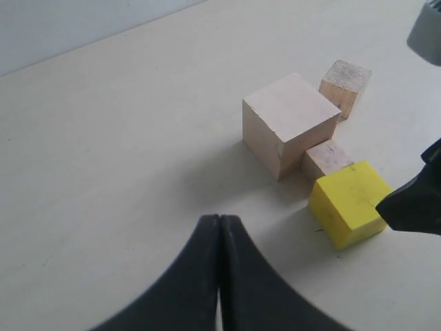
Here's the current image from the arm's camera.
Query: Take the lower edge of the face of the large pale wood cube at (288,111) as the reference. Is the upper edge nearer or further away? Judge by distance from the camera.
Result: further away
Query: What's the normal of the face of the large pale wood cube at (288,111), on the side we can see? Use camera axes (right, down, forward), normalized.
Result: [-0.05, -0.55, -0.83]
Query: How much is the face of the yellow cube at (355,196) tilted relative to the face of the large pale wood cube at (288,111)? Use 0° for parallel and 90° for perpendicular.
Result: 2 deg
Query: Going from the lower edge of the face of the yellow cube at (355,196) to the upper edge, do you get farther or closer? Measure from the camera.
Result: farther
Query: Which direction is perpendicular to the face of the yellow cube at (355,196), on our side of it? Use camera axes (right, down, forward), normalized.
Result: [-0.07, -0.53, -0.85]
